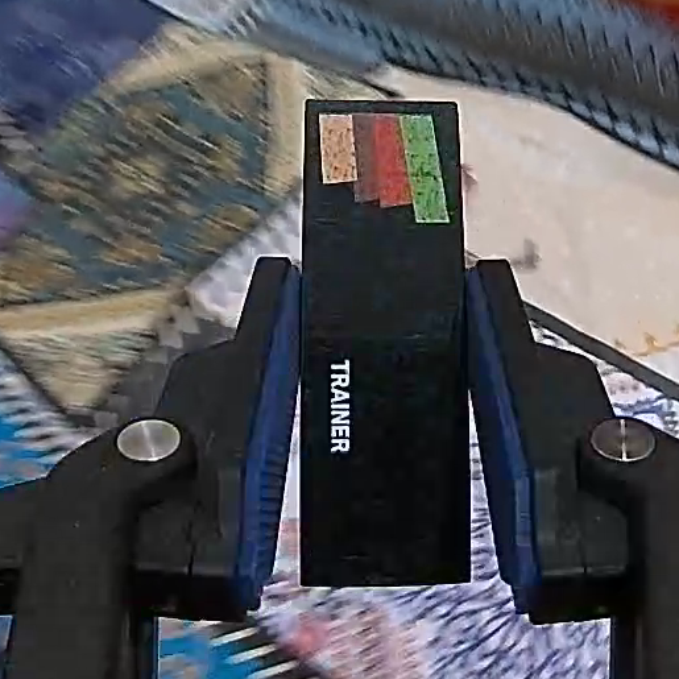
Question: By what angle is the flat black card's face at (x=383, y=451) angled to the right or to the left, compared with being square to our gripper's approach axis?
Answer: right by 4 deg

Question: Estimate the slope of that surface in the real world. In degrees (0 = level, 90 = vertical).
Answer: 27 deg

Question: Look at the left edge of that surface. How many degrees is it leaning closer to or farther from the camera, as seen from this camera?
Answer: closer by 4 deg

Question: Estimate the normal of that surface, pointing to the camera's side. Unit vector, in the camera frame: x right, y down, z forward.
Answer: (0.02, -0.08, -1.00)

